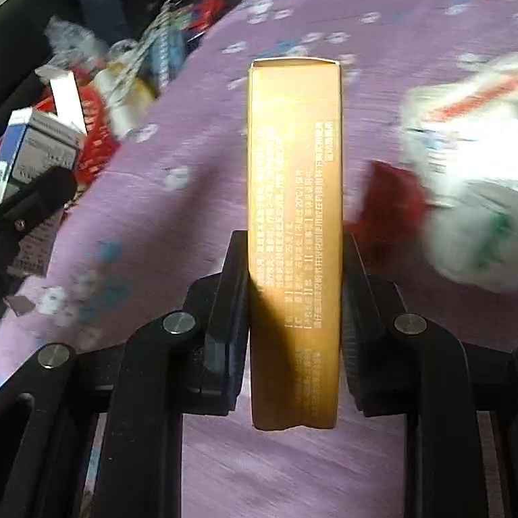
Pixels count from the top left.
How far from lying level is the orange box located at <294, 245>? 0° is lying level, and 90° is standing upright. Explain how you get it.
Ends: upper <290, 58>; lower <297, 431>
Axis, lower to upper (right, down, forward): [-0.02, -0.99, -0.15]
Up: [-0.38, -0.47, -0.80]
Result: 36 degrees
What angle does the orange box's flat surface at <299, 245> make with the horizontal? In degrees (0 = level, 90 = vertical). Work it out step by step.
Normal (right, down, forward): [-0.15, 0.15, -0.98]
Up: [-0.38, -0.47, -0.80]
Result: 40 degrees
